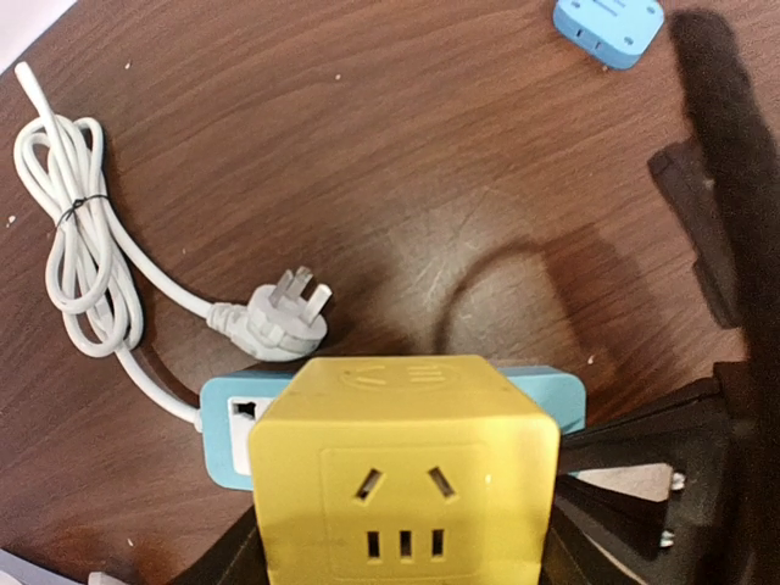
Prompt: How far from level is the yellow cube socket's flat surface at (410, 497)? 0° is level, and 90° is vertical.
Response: 5 degrees

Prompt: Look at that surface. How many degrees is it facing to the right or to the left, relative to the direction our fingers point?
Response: Right by 3 degrees

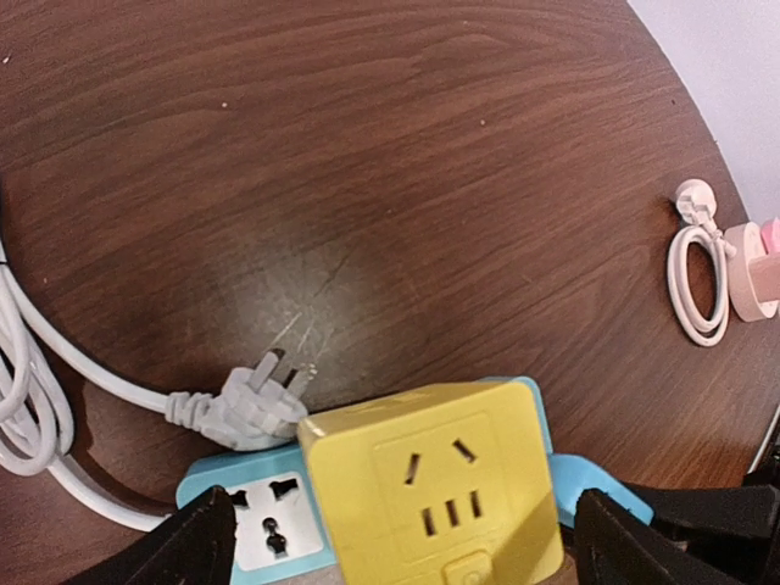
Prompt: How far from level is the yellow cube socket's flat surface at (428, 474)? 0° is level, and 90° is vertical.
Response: 4 degrees

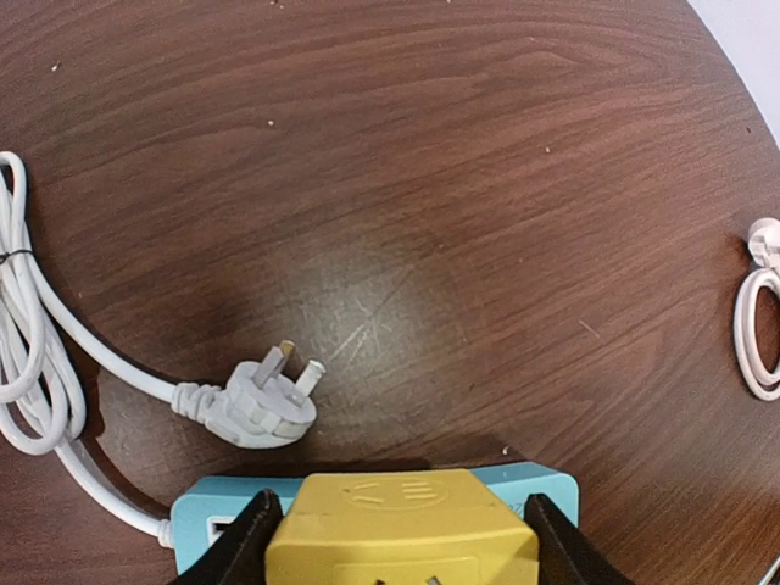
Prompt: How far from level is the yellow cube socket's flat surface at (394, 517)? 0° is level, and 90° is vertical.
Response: 87 degrees

